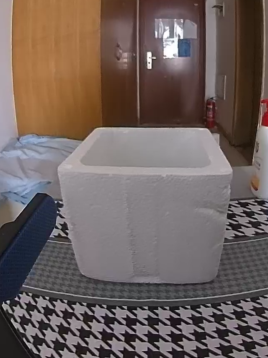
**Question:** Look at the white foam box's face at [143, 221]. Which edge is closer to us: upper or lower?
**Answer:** The upper edge.

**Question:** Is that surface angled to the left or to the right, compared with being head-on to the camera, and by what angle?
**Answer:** To the left by 5°.

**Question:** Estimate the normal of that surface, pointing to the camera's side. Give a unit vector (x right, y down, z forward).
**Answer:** [-0.10, 0.44, -0.89]

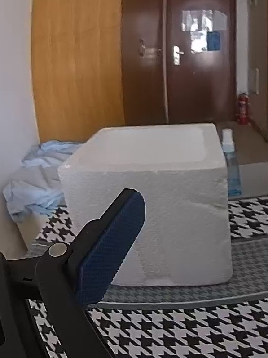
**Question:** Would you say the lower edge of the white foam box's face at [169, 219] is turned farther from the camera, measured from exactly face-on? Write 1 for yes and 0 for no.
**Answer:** 1

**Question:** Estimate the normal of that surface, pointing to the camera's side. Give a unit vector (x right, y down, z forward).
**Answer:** [-0.19, 0.43, -0.88]

